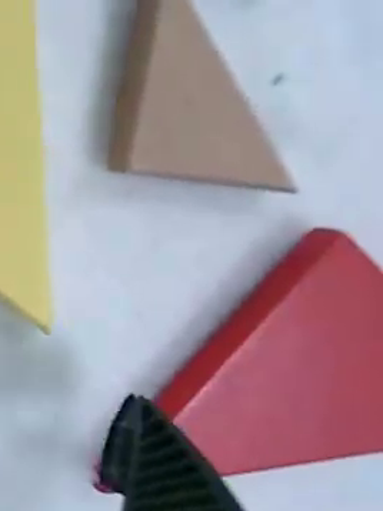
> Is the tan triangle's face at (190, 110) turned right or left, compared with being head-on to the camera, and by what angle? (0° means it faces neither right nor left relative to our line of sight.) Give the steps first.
Normal (right, down, forward): (0.43, 0.09, -0.90)
Result: 25 deg right
